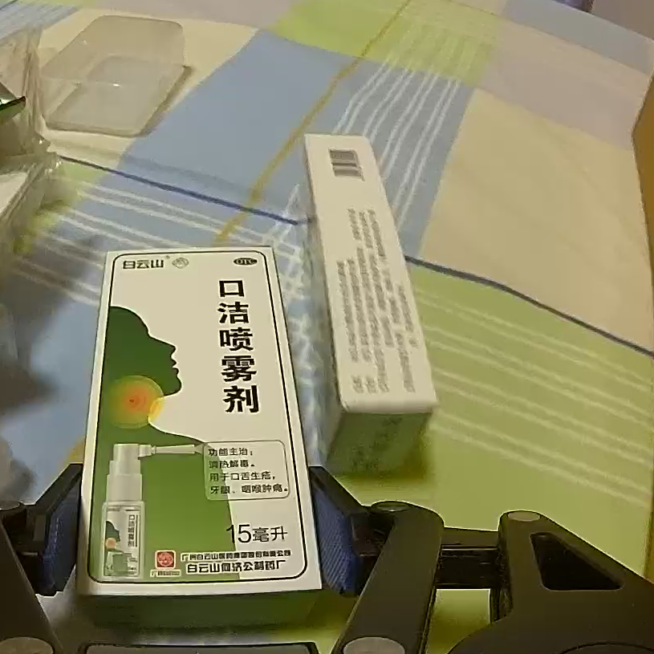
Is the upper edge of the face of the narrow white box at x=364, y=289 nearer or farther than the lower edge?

Farther.

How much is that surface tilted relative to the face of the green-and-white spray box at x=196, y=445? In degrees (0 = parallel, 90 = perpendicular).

3 degrees.

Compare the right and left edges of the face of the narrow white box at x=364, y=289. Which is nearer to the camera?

The left edge.

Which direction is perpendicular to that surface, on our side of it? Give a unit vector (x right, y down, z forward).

x=0.10, y=-0.64, z=-0.76

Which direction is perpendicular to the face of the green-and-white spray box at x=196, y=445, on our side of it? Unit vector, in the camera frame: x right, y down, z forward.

x=0.14, y=-0.64, z=-0.76

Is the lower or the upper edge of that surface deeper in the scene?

The upper edge.

